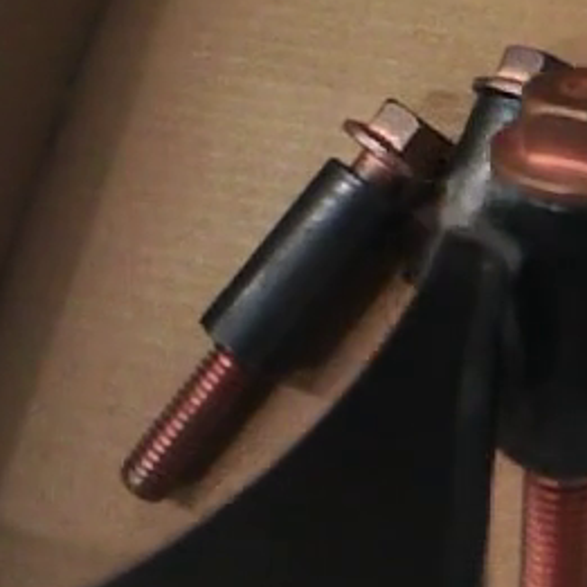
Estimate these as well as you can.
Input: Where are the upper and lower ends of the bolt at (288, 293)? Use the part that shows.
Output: (417, 116) and (139, 497)
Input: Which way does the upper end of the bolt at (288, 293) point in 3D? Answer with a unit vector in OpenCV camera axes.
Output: [0.57, -0.81, -0.16]
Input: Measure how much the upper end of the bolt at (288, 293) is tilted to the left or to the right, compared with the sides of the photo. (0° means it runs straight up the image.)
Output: Right by 36°.
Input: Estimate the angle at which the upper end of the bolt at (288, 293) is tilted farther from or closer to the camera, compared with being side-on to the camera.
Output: Closer by 10°.
